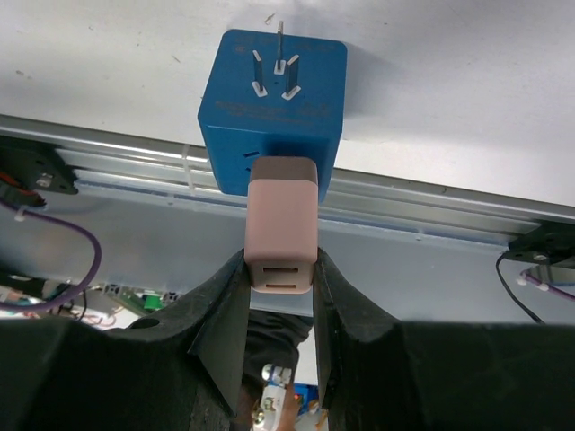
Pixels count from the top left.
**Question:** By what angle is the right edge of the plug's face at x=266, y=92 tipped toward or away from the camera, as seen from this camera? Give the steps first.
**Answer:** Normal (right, down, forward): x=0.06, y=-0.41, z=-0.91
Result: Away by 2°

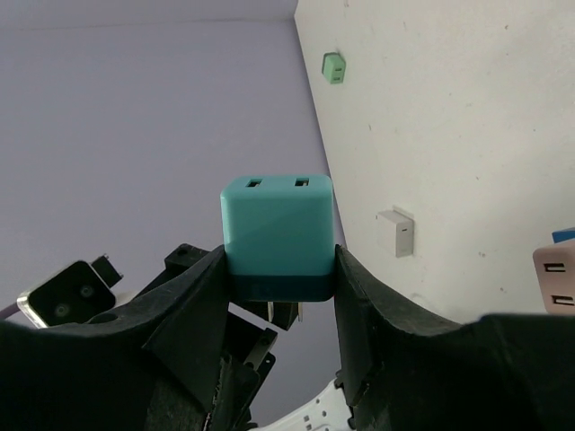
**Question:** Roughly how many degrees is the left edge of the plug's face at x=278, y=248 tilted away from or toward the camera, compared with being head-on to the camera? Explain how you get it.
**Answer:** Normal (right, down, forward): x=-0.08, y=0.29, z=-0.95
Result: Away by 7°

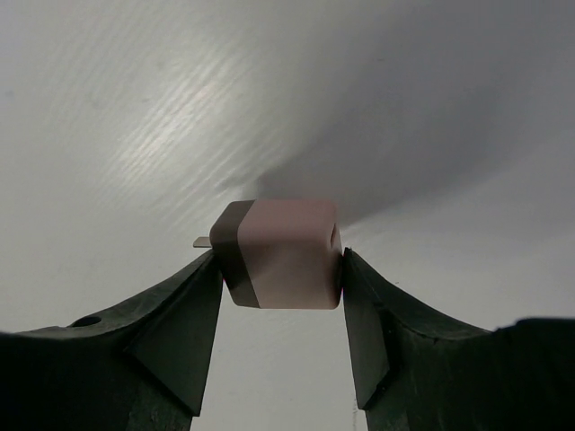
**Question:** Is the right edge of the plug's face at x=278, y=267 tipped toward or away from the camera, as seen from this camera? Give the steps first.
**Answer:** Normal (right, down, forward): x=-0.17, y=0.57, z=-0.81
Result: Toward

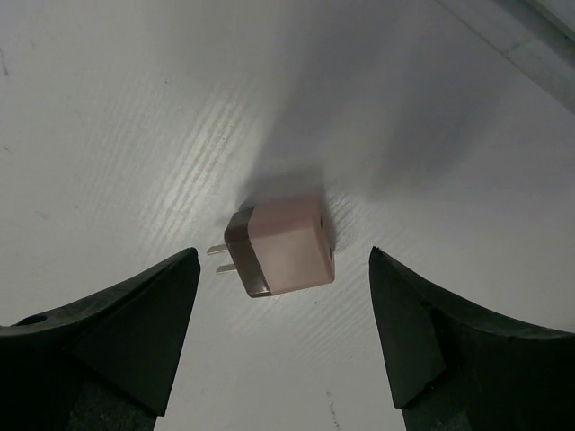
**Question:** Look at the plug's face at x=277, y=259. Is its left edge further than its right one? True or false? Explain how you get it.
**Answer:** Normal (right, down, forward): x=-0.11, y=0.44, z=-0.89
Result: True

